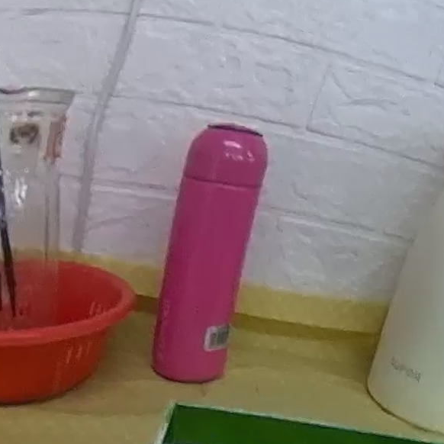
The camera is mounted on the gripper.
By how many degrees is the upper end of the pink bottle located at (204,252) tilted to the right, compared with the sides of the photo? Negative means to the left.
12
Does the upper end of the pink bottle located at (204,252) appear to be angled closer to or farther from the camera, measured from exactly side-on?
Closer.
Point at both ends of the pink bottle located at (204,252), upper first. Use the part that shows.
(237,125) and (181,381)
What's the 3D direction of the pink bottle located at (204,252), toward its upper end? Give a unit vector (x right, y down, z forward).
[0.20, -0.97, -0.11]
